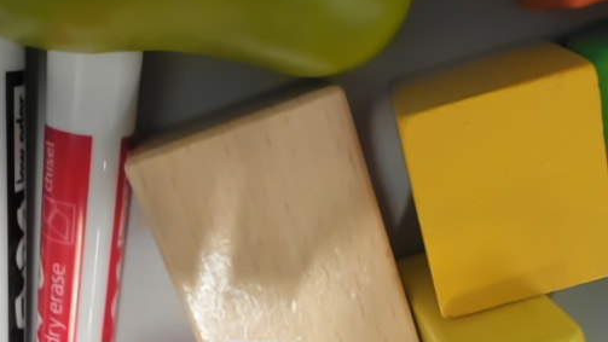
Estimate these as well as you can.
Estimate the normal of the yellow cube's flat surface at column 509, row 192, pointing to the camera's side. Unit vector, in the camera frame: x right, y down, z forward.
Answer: (0.10, 0.25, -0.96)
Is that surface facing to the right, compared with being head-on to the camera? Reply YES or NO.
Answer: YES
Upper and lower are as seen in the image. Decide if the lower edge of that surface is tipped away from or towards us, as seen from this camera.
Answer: Away from us.
